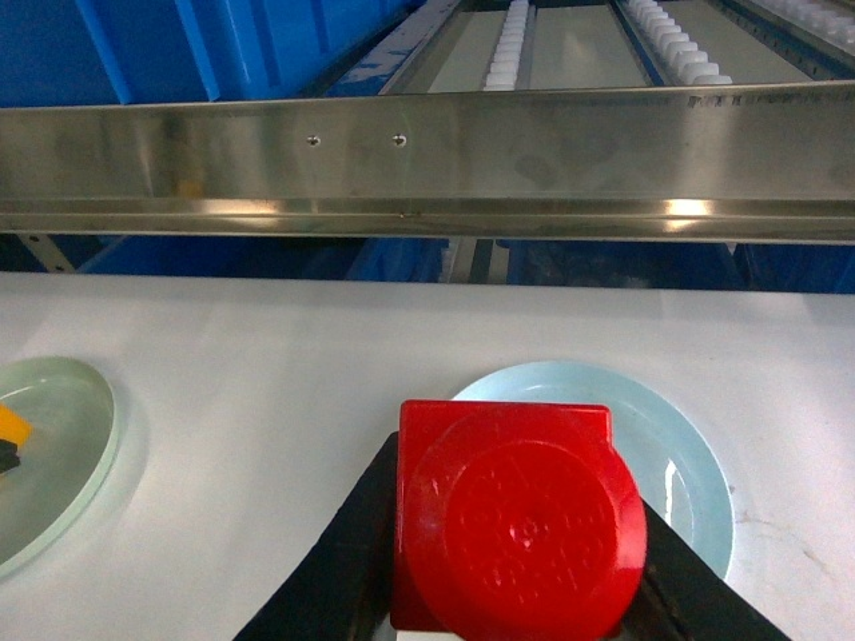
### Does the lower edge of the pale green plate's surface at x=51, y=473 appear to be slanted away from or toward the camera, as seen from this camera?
Toward.

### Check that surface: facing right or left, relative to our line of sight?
Left.

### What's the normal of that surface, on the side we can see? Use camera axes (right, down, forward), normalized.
x=-0.15, y=-0.65, z=-0.74

